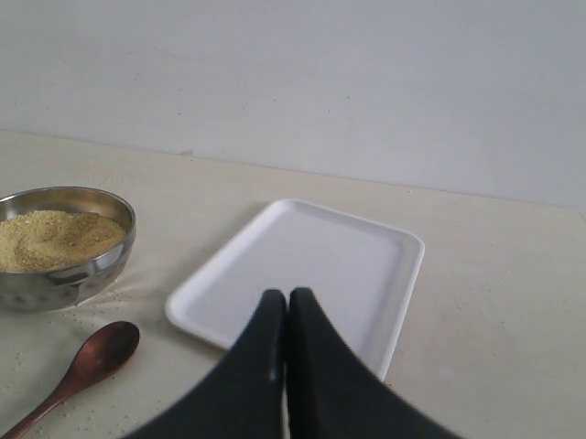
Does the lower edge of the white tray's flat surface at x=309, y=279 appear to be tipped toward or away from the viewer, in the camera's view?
Toward the viewer.

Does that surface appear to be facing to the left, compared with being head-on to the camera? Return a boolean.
False

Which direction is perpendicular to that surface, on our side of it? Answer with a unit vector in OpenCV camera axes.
[0.11, -0.87, -0.49]

